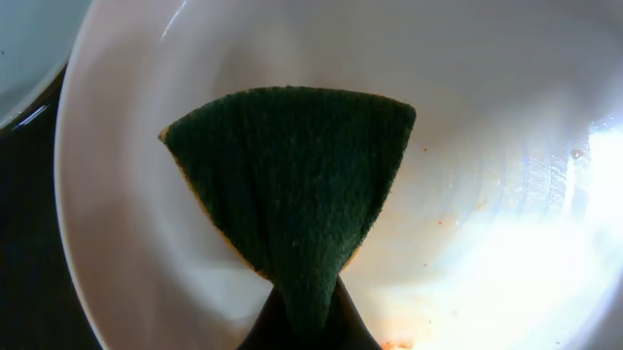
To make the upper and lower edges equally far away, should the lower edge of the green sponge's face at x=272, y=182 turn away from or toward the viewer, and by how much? turn it 3 degrees toward the viewer
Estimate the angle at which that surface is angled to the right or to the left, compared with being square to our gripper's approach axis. 0 degrees
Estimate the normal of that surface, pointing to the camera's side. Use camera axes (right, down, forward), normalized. [-0.01, 0.04, -1.00]
